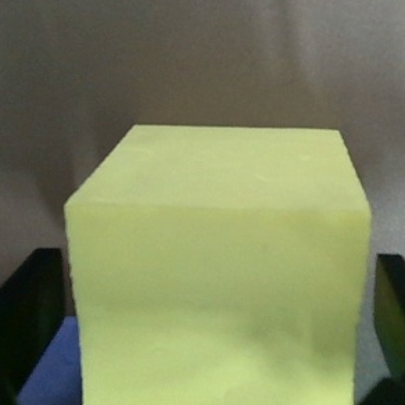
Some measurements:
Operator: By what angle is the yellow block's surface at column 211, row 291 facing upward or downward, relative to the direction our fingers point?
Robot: 7° downward
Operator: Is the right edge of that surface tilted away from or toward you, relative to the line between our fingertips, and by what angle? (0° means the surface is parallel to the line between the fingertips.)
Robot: 1° toward me
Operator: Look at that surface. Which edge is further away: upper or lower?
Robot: the lower edge
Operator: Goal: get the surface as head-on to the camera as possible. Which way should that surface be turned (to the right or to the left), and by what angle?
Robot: turn it 6° to the right
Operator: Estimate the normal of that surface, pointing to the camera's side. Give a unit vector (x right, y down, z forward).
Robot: (-0.10, 0.43, -0.90)
